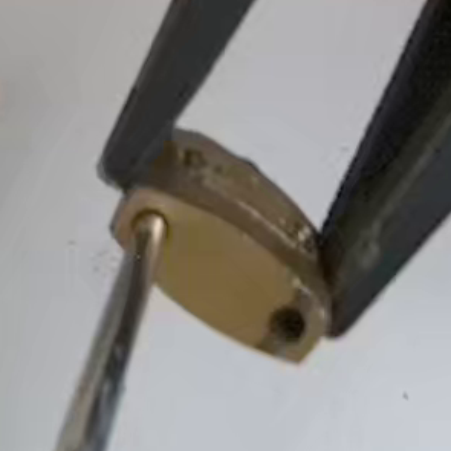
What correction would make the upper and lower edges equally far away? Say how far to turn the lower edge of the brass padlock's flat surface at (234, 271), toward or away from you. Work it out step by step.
Normal (right, down, forward): (-0.03, 0.36, -0.93)
Result: Turn it toward me by 23°
